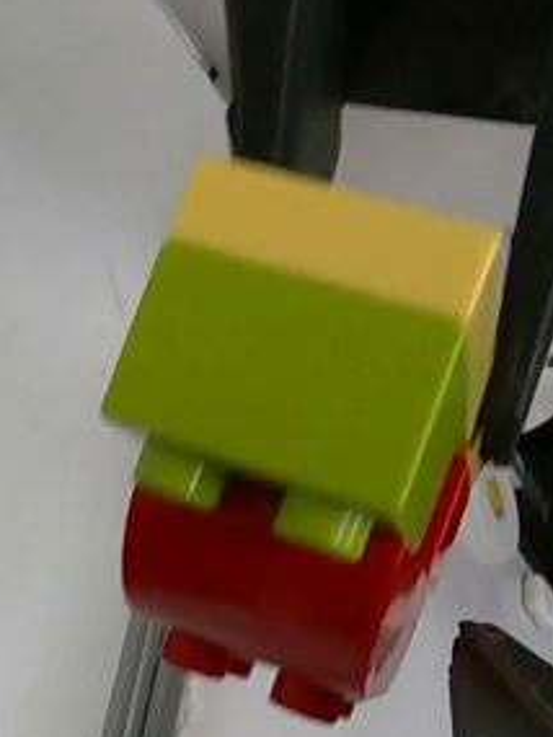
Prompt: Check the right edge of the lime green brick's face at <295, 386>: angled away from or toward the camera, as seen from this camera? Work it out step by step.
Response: Normal (right, down, forward): [-0.20, -0.22, -0.95]
Result: Toward.

